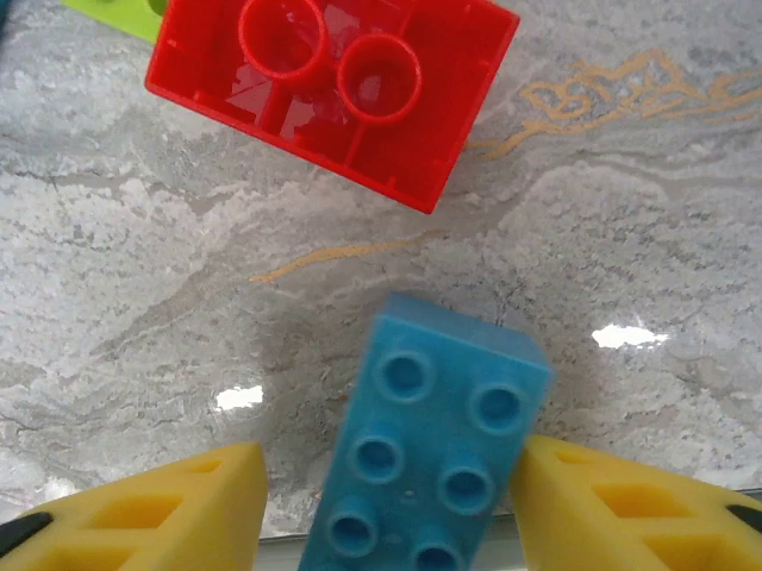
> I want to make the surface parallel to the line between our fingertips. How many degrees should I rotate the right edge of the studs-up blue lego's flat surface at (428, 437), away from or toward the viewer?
Turn it away from the viewer by 6 deg.
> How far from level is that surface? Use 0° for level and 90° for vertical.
3 deg.
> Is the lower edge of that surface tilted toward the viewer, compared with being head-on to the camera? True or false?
False.
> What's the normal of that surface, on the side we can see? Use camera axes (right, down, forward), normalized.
x=-0.11, y=0.23, z=-0.97
